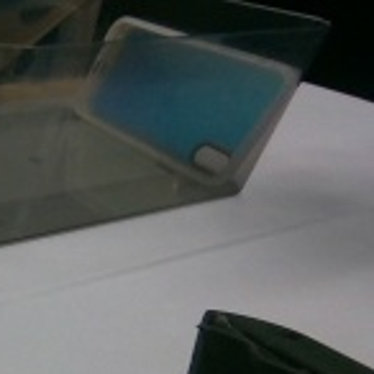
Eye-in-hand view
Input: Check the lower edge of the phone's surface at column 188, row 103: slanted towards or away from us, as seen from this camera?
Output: away from us
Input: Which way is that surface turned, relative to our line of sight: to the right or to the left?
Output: to the right
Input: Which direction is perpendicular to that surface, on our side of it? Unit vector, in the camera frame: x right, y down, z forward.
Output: [0.73, 0.48, -0.49]
